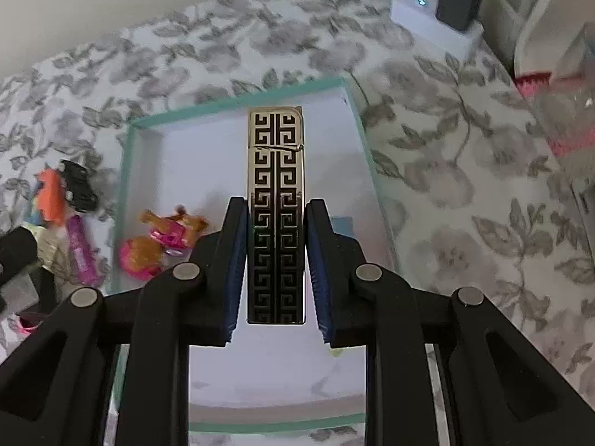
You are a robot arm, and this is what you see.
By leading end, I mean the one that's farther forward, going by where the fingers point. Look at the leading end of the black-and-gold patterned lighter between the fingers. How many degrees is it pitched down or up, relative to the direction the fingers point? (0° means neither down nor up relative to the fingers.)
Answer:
Up by 55 degrees.
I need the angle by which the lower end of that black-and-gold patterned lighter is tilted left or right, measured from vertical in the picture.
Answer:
Left by 1 degree.
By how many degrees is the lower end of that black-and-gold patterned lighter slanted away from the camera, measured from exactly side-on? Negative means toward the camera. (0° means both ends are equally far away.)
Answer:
-4
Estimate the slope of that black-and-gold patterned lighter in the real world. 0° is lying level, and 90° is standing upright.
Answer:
15 degrees.
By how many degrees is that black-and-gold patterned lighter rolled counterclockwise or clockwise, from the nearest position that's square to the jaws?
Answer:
Clockwise by 2 degrees.
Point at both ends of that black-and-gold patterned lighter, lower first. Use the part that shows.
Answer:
(274, 324) and (279, 106)
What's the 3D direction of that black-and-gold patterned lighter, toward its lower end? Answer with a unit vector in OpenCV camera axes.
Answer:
(-0.01, 1.00, -0.04)
